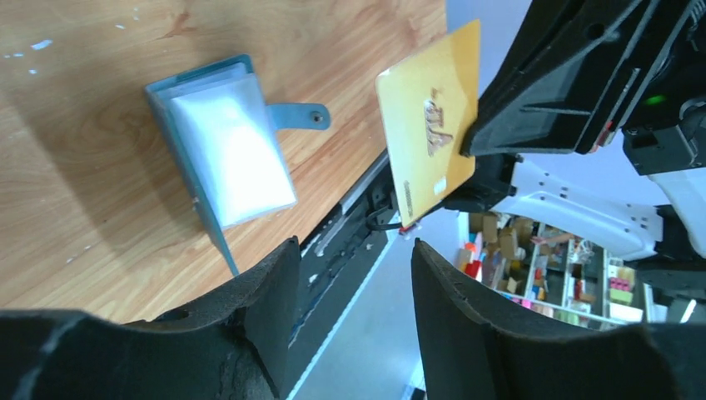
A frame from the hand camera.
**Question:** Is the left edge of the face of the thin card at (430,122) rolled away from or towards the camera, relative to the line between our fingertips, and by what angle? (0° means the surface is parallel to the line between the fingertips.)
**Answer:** 38 deg towards the camera

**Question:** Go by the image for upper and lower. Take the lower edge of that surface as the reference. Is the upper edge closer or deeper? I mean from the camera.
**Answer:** closer

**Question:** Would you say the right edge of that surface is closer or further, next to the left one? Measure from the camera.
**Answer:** further

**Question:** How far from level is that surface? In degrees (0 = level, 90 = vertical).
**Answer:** 26 deg

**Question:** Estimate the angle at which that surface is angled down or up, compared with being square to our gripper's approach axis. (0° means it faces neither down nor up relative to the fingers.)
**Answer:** 15 deg up

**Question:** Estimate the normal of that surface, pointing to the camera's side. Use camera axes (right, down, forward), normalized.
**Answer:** [0.61, 0.47, -0.64]

